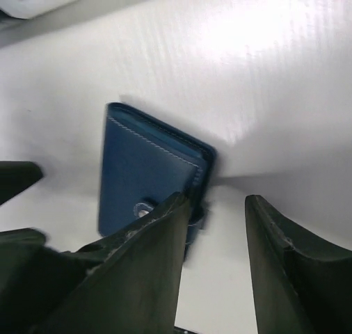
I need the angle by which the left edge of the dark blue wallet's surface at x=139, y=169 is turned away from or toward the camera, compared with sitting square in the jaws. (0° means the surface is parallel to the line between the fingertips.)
Away by 24 deg.

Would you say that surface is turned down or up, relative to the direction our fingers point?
Up.

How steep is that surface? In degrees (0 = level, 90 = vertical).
2 deg.

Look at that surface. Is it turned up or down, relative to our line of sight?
Down.

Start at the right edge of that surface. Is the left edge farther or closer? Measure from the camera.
Farther.

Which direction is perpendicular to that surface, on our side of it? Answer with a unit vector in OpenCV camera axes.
x=-0.54, y=0.35, z=-0.76

